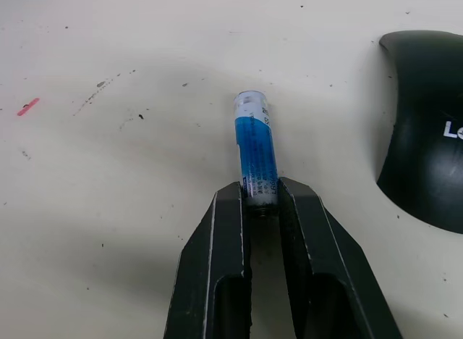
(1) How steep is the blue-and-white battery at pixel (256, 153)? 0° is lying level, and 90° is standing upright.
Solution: 1°.
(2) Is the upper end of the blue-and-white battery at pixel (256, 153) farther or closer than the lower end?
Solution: Farther.
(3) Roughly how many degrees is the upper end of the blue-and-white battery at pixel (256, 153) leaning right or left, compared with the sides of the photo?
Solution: Left by 6°.
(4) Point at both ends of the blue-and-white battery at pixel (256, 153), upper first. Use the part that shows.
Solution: (250, 90) and (262, 215)
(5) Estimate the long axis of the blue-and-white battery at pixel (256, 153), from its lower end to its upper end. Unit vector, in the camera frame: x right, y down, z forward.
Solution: [-0.03, -0.85, 0.53]
